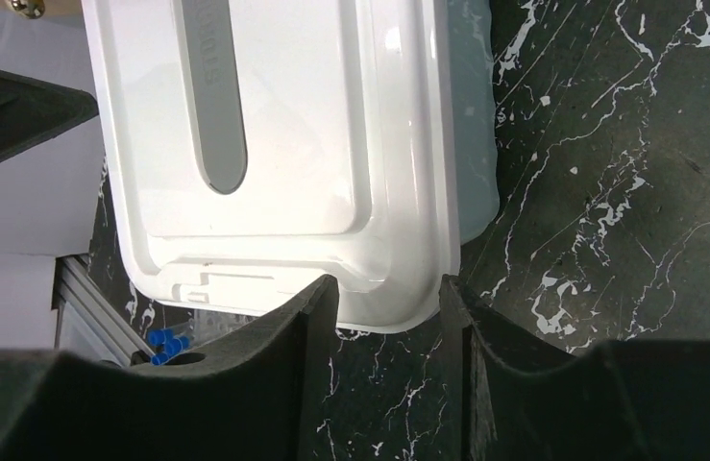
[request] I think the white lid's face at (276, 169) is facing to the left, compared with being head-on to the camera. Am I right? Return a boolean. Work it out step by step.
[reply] Normal (right, down, forward): (-0.55, 0.15, -0.82)
Result: True
